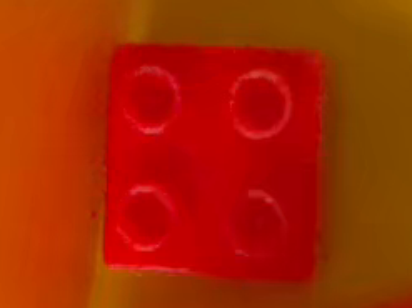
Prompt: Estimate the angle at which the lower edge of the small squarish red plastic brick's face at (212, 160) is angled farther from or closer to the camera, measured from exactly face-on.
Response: Farther from the camera by 4 degrees

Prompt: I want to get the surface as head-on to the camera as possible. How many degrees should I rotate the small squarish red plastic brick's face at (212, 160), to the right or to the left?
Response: Turn it to the right by 7 degrees

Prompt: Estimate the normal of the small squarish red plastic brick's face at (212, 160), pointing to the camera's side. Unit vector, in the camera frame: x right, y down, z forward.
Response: x=-0.12, y=0.06, z=-0.99

